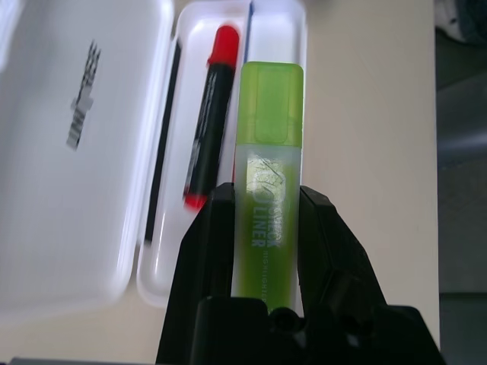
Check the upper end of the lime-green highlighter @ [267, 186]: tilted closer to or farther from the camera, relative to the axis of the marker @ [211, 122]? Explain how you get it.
Ends: upper [271, 62]; lower [263, 310]
Axis, lower to upper (right, down, forward): [0.04, -1.00, 0.08]
Other ends: upper [228, 25]; lower [196, 209]
Other axis, lower to upper: [0.13, -0.96, 0.23]
Result: closer to the camera
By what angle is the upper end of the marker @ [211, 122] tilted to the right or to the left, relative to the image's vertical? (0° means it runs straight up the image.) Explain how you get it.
Ends: upper [228, 25]; lower [196, 209]
Result: to the right by 10°
